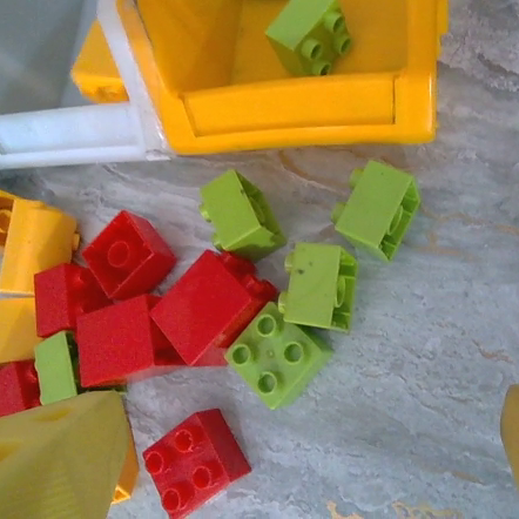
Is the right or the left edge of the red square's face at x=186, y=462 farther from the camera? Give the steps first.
Normal (right, down, forward): (-0.35, -0.23, -0.91)
Result: left
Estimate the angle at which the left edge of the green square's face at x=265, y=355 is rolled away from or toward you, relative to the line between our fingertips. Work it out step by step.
Normal (right, down, forward): (-0.38, -0.16, -0.91)
Line between the fingertips: (0.99, -0.02, -0.11)
Result: away by 16 degrees
